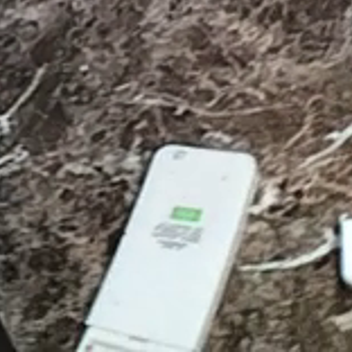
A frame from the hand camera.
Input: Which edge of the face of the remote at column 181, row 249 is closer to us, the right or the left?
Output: Right
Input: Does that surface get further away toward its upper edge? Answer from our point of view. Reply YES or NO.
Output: YES
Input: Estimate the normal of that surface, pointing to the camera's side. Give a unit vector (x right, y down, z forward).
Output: (-0.22, -0.44, -0.87)
